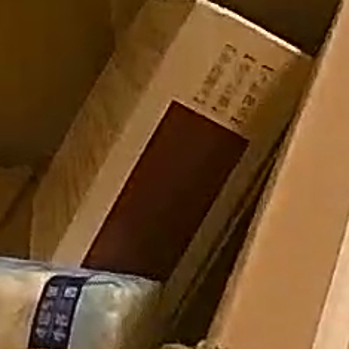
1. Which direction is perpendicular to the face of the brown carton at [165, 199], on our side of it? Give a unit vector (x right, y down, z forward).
(0.13, 0.24, -0.96)
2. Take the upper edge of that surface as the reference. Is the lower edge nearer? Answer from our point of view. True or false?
False.
